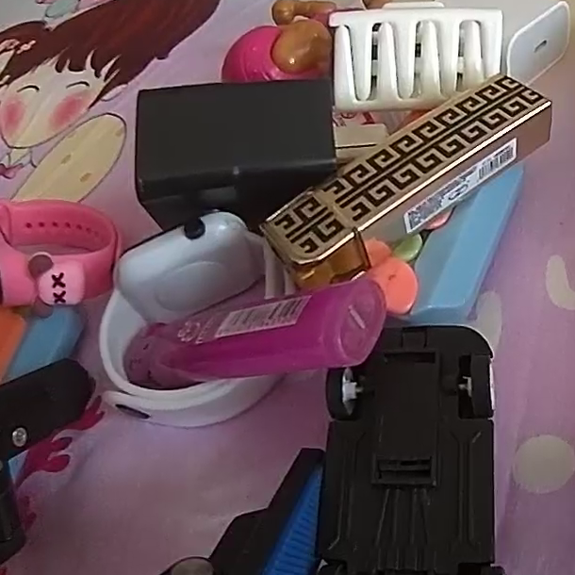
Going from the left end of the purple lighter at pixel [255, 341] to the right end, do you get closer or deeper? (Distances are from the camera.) Closer
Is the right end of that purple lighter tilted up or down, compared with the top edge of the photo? Up
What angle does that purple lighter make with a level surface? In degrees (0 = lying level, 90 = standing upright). 18 degrees
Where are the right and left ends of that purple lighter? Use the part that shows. [388, 316] and [123, 365]
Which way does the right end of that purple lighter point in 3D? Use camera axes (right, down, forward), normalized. [0.77, -0.18, -0.61]
